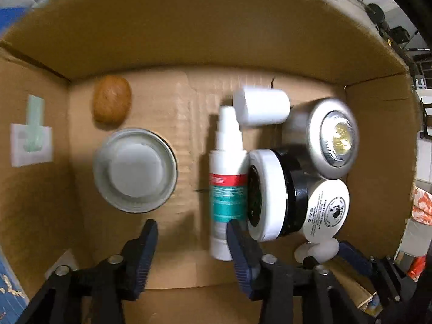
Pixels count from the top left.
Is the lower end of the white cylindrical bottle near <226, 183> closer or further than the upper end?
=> Further.
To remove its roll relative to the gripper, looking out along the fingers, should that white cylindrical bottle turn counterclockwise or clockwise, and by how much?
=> Turn it 2 deg counterclockwise.
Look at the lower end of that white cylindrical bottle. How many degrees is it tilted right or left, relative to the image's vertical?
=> 5 deg left.
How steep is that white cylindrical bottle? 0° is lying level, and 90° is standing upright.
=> 1 deg.
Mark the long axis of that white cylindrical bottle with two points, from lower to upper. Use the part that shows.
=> <218, 259> and <231, 106>
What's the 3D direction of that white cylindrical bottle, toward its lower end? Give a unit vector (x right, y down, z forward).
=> [-0.06, 0.99, 0.09]
